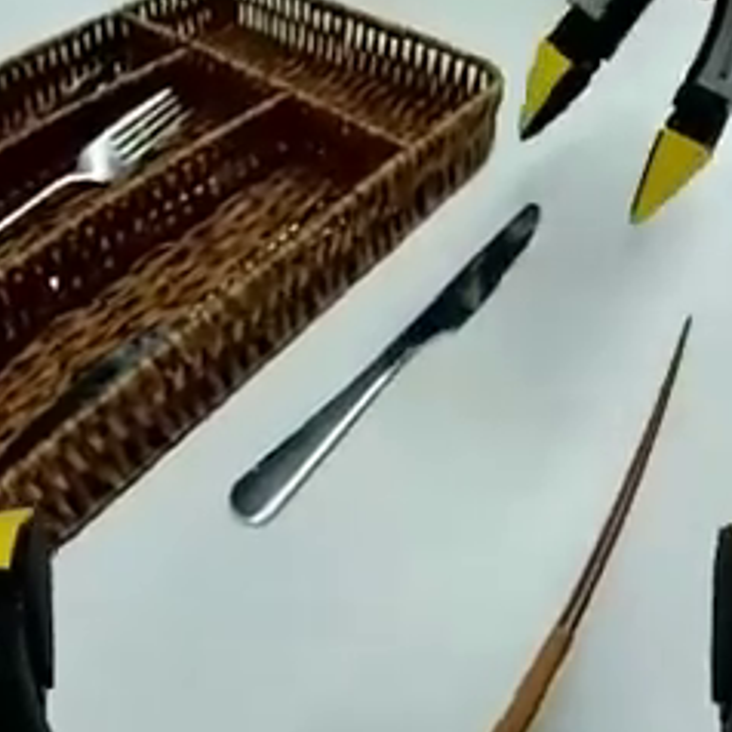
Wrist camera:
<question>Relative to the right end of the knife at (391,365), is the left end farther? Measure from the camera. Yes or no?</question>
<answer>No.</answer>
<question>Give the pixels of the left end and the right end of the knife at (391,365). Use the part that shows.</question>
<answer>(235,512) and (541,212)</answer>
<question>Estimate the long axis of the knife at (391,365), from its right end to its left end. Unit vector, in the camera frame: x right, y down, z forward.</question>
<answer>(-0.65, 0.61, -0.45)</answer>
